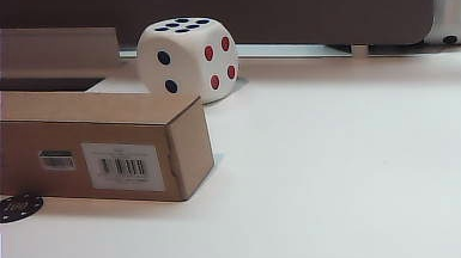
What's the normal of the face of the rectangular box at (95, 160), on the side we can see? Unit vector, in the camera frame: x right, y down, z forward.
[-0.35, 0.37, -0.86]
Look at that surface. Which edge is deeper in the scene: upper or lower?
The lower edge
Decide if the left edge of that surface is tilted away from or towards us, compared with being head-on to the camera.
Away from us
